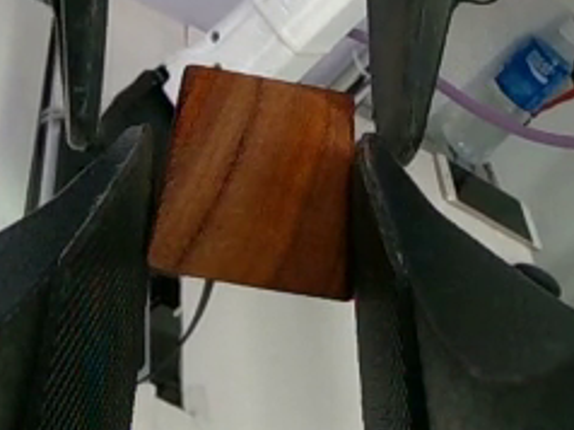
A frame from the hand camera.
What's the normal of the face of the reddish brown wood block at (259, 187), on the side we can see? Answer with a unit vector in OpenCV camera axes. [0.16, -0.52, -0.84]
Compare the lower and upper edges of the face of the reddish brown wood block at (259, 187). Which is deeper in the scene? the upper edge
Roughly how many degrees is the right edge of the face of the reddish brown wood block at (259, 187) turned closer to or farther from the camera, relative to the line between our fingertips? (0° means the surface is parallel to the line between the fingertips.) farther from the camera by 9°
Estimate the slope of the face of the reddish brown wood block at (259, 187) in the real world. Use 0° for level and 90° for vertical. 31°
